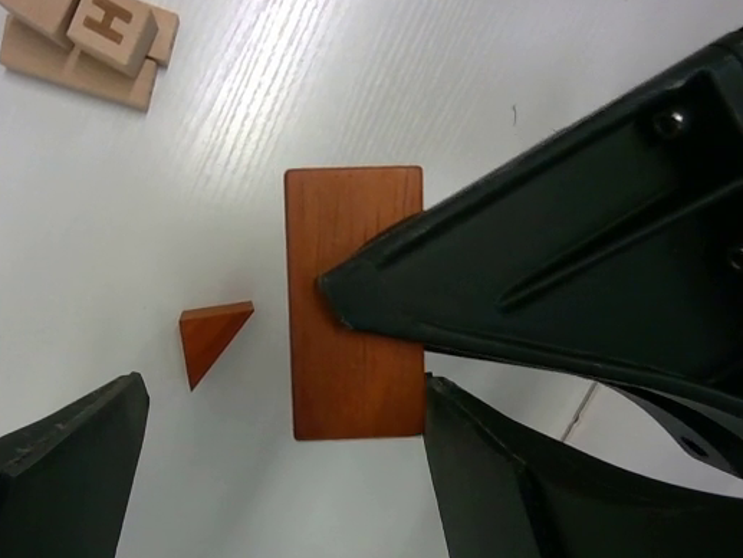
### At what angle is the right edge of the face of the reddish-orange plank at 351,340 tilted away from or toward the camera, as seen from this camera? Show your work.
Normal (right, down, forward): x=0.09, y=0.04, z=-1.00
Result: 3 deg away.

